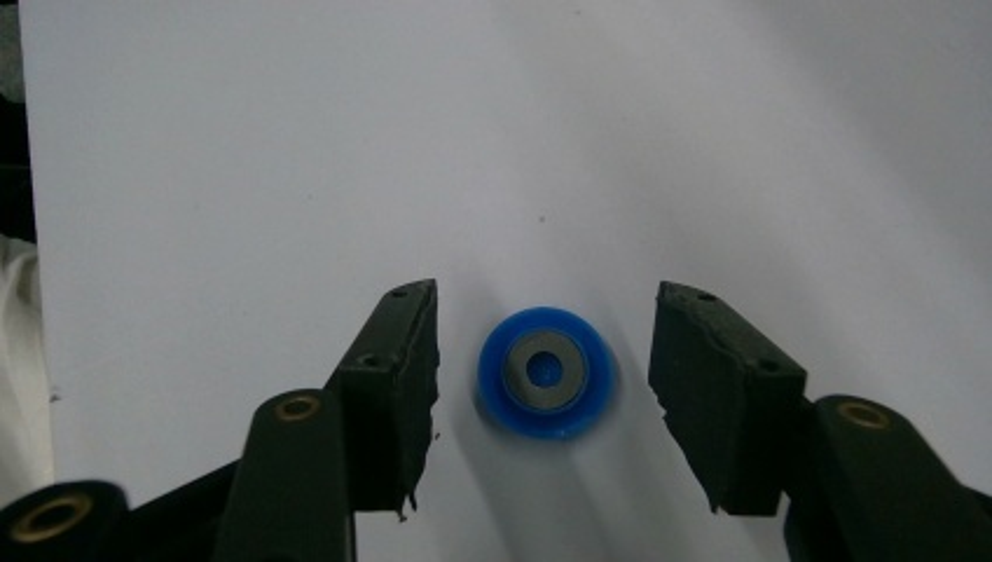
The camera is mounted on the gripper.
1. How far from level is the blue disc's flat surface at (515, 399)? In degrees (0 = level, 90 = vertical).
5°
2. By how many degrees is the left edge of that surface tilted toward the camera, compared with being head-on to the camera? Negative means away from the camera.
-7
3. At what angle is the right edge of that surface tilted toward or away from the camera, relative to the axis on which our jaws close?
10° toward
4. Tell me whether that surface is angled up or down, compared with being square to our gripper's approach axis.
up
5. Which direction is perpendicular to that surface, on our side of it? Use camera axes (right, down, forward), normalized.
x=-0.16, y=-0.34, z=-0.93
